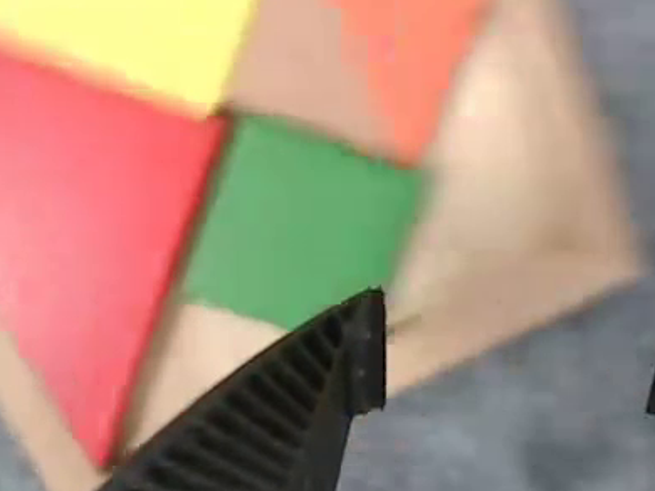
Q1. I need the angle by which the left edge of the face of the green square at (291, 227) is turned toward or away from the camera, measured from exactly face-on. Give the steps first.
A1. Normal (right, down, forward): (-0.06, 0.27, -0.96)
Result: 6° away from the camera

